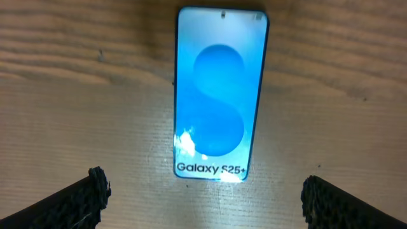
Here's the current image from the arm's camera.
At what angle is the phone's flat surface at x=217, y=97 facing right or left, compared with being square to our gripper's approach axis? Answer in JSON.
{"direction": "none", "degrees": 0}

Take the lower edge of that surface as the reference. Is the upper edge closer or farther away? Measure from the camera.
Closer.

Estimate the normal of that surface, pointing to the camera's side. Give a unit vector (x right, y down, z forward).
x=-0.01, y=0.31, z=-0.95

